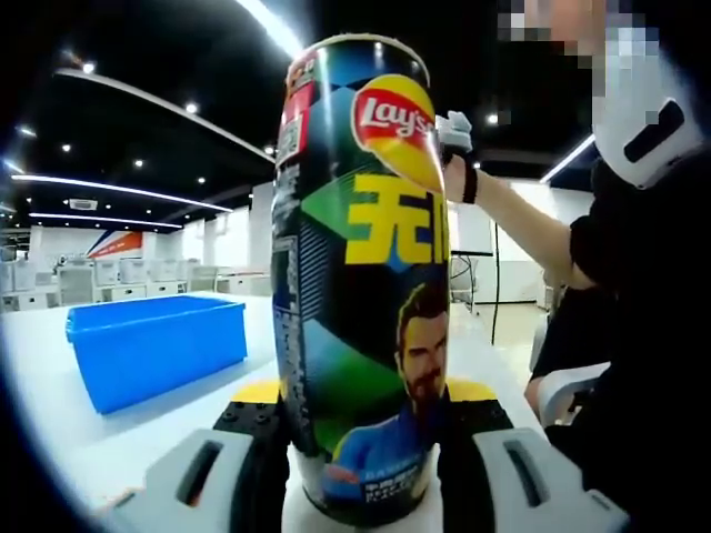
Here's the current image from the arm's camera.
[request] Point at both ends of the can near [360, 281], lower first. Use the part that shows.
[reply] [370, 525] and [354, 34]
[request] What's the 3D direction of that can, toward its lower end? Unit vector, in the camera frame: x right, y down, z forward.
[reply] x=0.03, y=1.00, z=-0.01
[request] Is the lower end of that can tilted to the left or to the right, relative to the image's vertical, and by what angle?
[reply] 2° right
